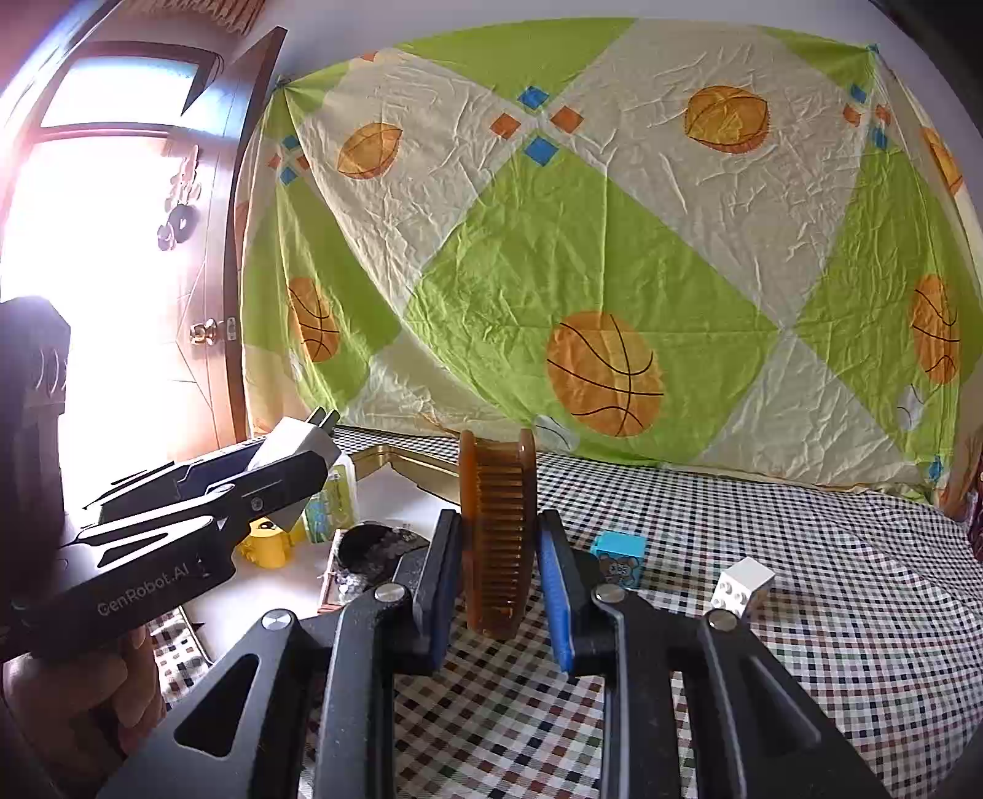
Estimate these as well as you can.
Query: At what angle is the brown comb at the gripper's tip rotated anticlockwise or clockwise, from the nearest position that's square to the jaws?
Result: 1° anticlockwise
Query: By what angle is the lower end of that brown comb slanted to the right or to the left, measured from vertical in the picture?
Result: 0°
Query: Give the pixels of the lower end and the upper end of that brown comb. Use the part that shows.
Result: (499, 640) and (497, 429)
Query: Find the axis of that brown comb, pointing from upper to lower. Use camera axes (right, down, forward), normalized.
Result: (0.01, 1.00, 0.07)
